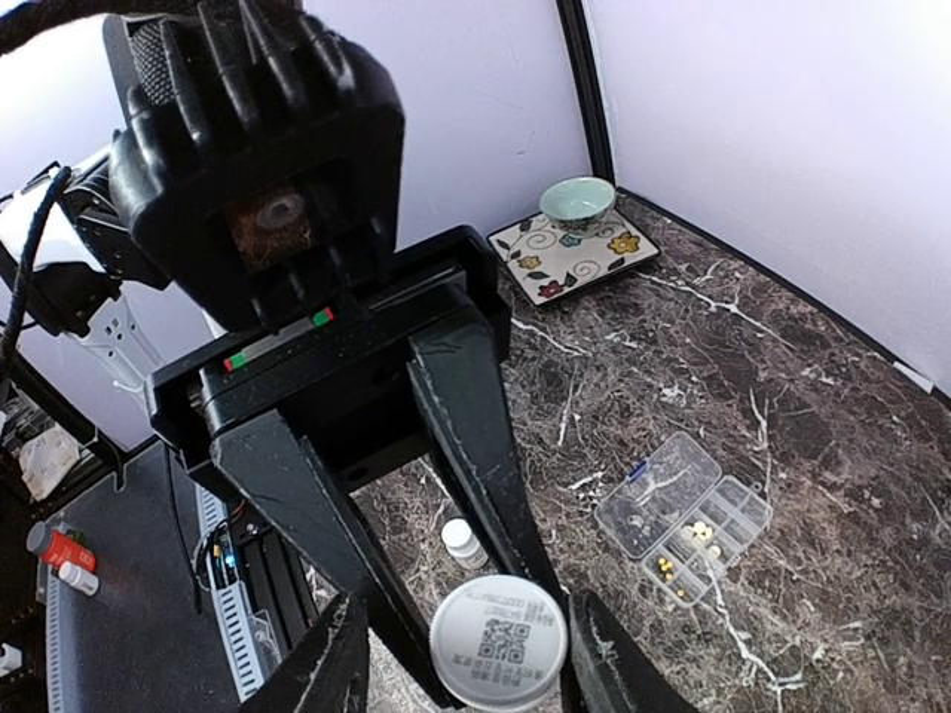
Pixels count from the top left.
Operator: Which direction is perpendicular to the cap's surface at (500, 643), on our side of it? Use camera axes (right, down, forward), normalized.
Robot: [-0.06, -0.65, -0.76]
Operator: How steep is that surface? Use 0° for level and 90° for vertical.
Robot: 12°
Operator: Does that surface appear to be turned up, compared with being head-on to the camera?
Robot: yes
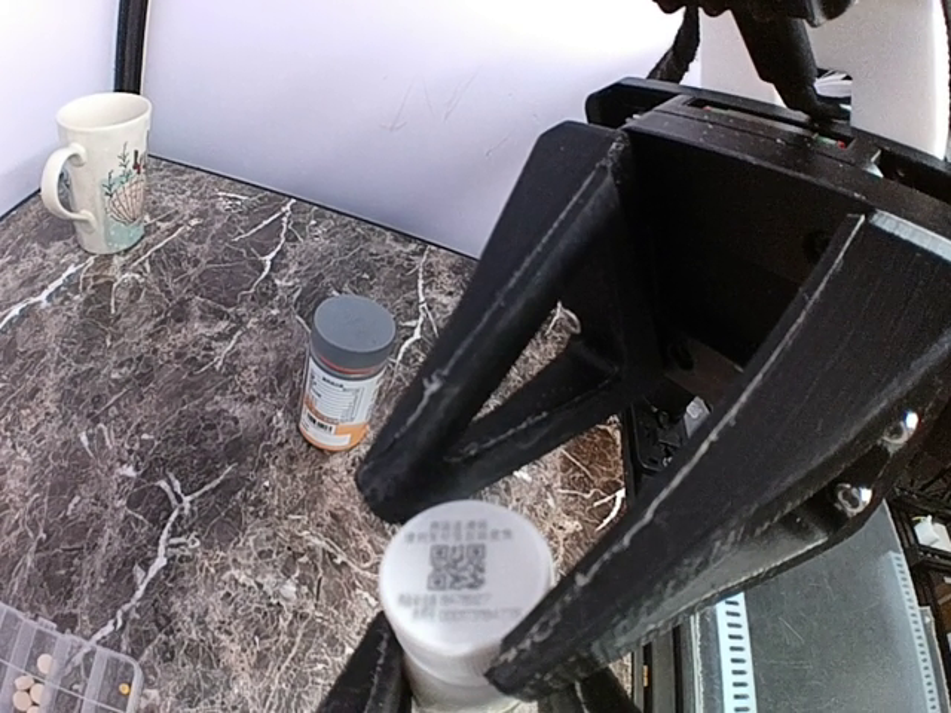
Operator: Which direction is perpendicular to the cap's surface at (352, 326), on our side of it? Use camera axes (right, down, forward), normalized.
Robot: [0.34, -0.66, -0.67]
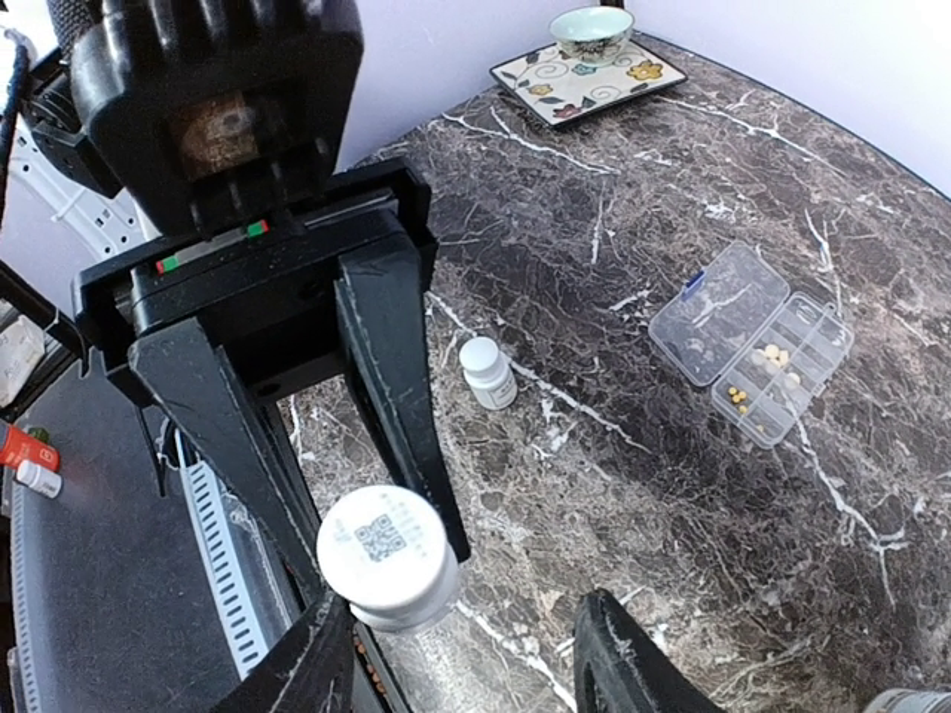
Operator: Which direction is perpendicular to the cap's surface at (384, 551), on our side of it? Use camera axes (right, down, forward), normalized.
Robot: [0.05, -0.58, -0.81]
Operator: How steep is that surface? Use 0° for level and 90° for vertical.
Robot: 18°
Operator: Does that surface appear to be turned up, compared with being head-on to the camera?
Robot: yes
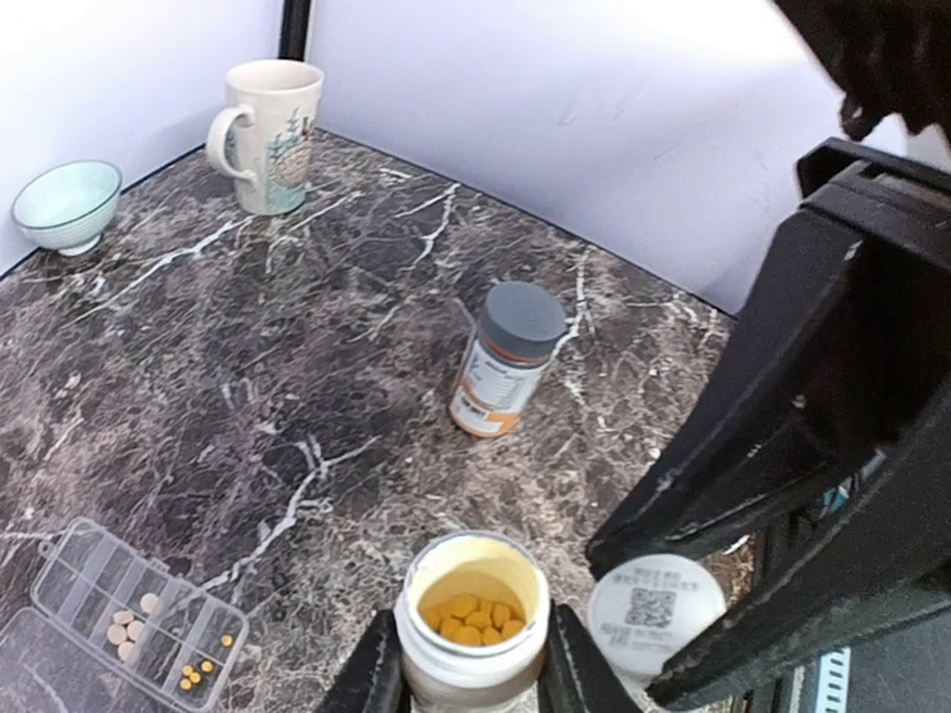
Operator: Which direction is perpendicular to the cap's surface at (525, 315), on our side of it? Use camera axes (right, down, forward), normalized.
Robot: [0.24, -0.62, -0.74]
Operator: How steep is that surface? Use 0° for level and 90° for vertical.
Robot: 1°
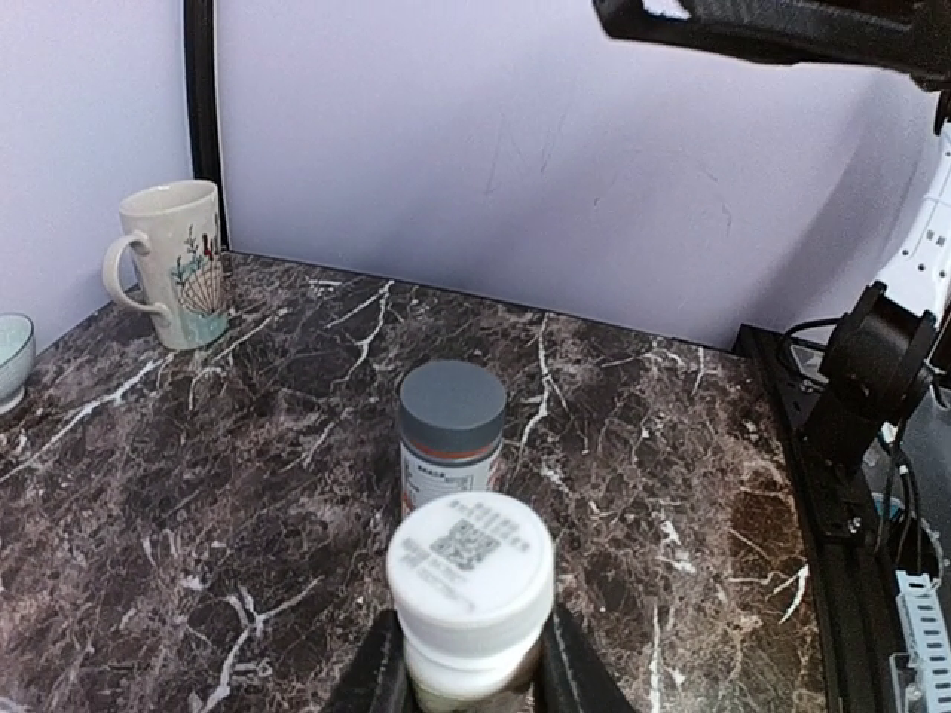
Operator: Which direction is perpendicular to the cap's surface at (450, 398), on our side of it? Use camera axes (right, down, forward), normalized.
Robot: [0.08, -0.80, -0.59]
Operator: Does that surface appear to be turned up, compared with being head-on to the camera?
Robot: yes
